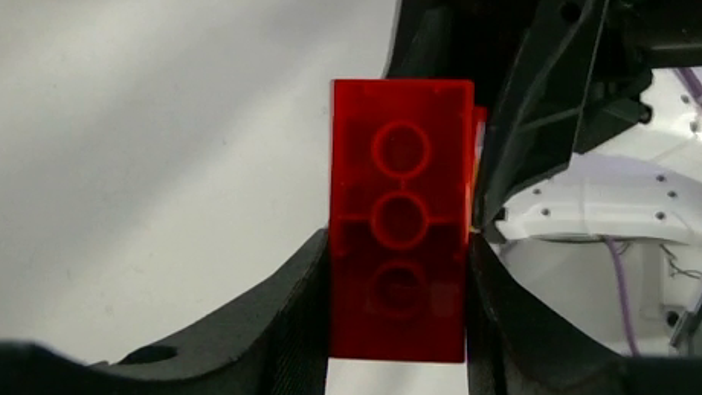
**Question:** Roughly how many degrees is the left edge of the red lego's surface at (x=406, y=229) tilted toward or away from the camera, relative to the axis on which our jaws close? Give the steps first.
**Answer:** Normal (right, down, forward): [-0.15, 0.01, -0.99]
Line between the fingertips: [0.99, 0.01, -0.13]
Result: 1° away from the camera

